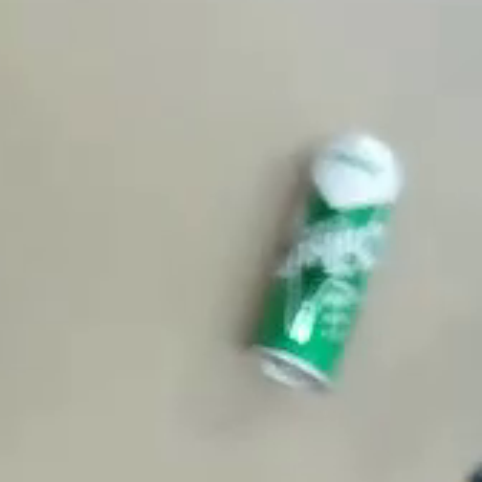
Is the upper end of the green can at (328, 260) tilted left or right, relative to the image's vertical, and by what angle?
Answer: 20 degrees right
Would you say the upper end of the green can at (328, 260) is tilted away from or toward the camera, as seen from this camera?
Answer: away from the camera
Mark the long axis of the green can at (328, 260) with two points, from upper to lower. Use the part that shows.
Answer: (369, 135) and (281, 382)
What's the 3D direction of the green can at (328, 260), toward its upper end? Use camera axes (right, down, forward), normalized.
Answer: x=0.38, y=-0.88, z=0.28
